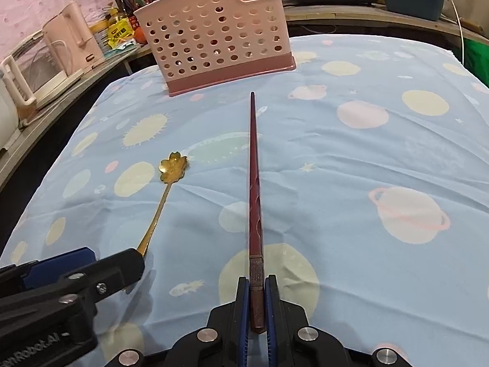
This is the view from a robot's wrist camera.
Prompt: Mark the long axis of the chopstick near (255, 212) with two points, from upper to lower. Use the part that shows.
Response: (252, 92) and (258, 333)

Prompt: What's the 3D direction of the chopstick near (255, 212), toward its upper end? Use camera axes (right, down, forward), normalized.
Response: x=0.01, y=-0.69, z=0.73

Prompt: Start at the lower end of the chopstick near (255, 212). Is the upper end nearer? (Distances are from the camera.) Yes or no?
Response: no

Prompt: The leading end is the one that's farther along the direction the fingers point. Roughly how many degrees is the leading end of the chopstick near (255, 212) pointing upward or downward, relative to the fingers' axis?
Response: 37° up

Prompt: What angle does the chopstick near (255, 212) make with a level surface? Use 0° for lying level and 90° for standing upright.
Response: 1°

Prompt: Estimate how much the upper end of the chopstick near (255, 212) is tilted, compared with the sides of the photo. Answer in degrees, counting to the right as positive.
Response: -2

